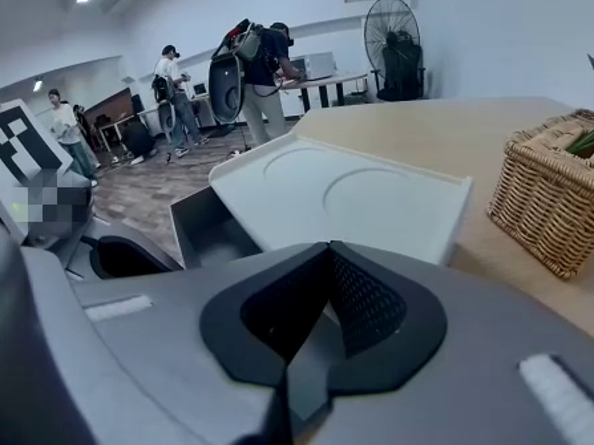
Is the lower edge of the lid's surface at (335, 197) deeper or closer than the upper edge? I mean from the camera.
closer
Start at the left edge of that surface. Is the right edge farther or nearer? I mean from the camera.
nearer
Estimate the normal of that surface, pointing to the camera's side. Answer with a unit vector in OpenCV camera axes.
x=-0.26, y=-0.68, z=-0.69
